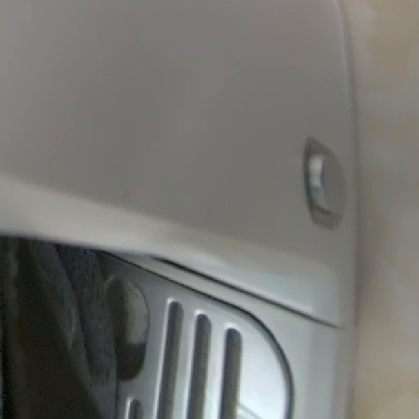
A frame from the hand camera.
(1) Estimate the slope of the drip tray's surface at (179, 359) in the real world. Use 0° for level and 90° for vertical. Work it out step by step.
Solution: Normal (right, down, forward): x=-0.31, y=-0.05, z=-0.95
Up: x=-0.32, y=-0.06, z=-0.95
Result: 1 degree
